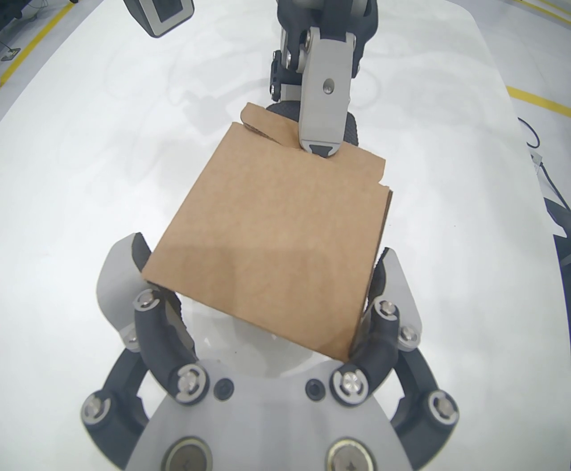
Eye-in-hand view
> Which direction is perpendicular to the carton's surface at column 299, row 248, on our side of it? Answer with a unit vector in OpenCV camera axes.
x=0.15, y=-0.28, z=-0.95
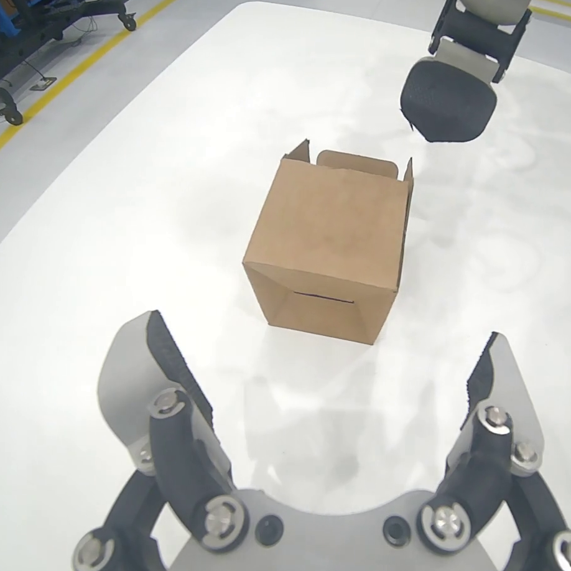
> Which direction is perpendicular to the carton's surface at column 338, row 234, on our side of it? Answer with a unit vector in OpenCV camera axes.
x=-0.10, y=-0.49, z=-0.86
